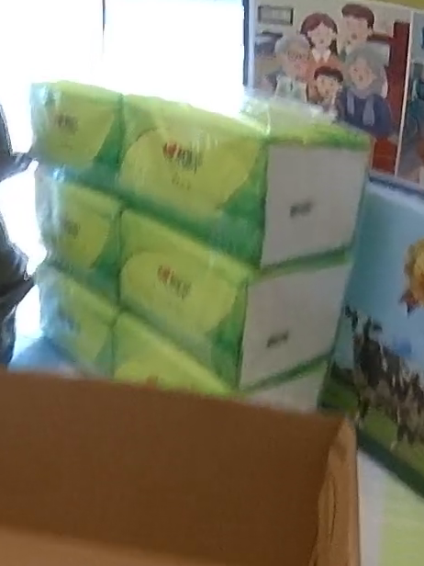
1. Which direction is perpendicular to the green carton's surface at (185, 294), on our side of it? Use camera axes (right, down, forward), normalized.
(-0.76, 0.19, -0.62)
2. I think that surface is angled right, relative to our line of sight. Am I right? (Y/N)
N
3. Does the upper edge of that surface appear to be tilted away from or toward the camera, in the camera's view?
toward the camera
